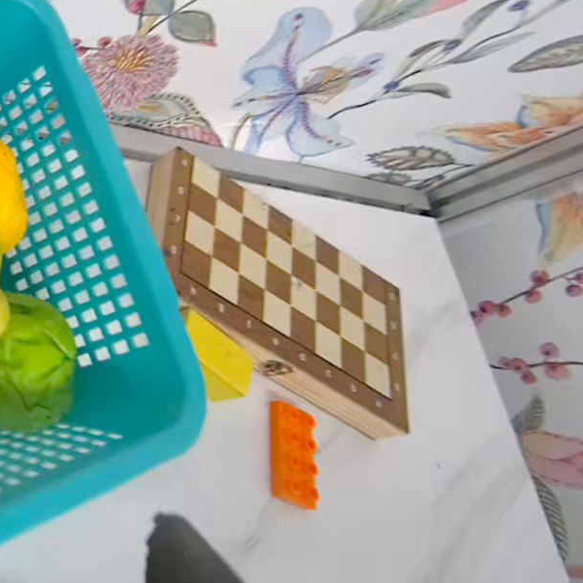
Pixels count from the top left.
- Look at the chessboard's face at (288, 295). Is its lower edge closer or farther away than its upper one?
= closer
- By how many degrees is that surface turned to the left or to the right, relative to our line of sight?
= 52° right
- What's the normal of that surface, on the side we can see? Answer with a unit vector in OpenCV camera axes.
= [0.76, -0.30, -0.58]
